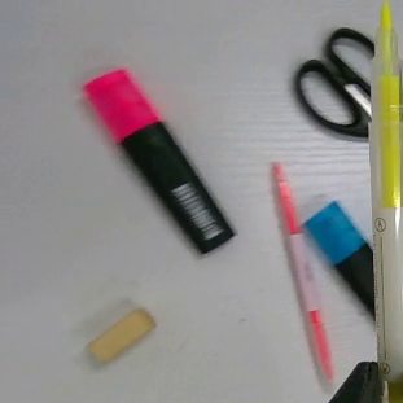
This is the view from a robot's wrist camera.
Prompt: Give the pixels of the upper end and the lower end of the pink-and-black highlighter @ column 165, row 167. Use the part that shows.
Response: column 100, row 76 and column 220, row 245

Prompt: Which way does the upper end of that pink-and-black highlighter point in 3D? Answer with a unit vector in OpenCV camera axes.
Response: x=-0.54, y=-0.83, z=0.12

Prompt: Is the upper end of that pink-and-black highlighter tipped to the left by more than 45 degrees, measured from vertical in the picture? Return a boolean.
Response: False

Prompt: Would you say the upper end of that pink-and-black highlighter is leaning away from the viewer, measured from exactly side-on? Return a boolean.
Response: True

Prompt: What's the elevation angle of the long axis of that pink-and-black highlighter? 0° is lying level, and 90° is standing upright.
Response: 2 degrees.

